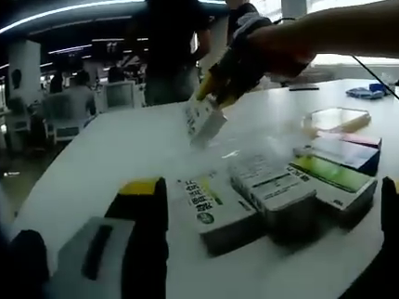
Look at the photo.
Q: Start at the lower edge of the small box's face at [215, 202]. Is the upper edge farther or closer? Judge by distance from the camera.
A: Farther.
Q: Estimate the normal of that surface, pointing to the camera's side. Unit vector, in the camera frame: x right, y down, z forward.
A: [-0.19, -0.91, -0.36]
